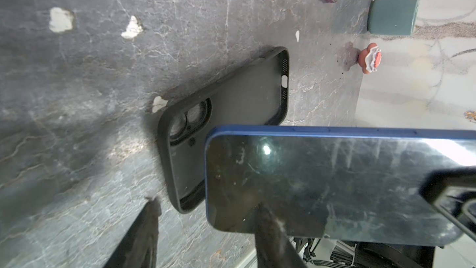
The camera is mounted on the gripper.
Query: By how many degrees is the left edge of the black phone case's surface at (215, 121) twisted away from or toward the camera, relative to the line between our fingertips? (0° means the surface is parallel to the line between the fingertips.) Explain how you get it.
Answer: Normal (right, down, forward): x=0.79, y=0.30, z=-0.54
Line between the fingertips: x=0.99, y=-0.02, z=0.15
Result: Toward the camera by 44°.
